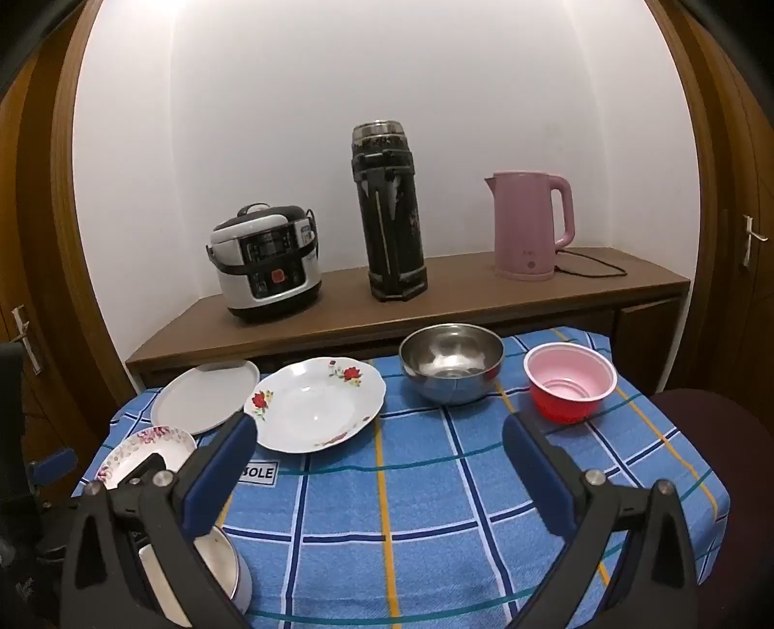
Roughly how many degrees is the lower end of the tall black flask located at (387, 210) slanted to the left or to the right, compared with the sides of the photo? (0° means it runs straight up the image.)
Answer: to the right by 7 deg
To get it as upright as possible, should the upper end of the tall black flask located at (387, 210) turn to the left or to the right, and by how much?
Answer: 0 deg
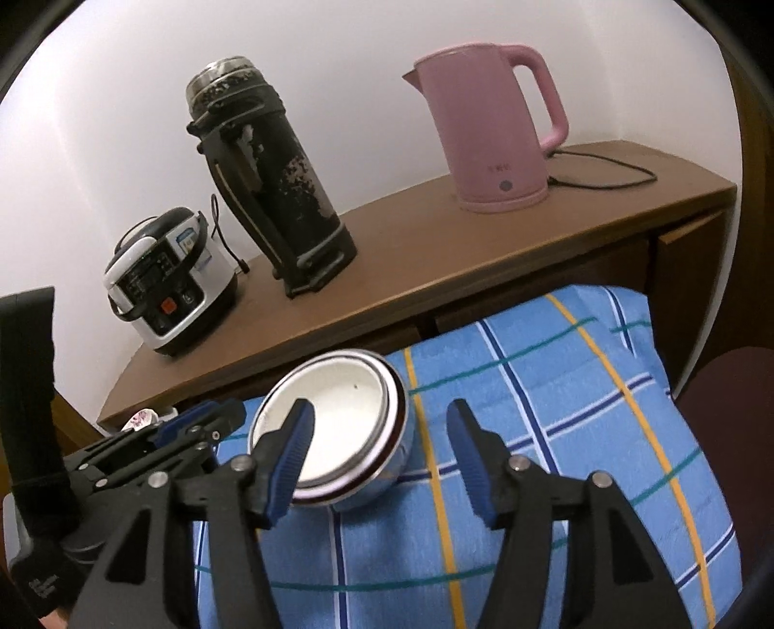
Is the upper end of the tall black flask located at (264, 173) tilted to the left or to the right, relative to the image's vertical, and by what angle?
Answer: to the left by 30 deg
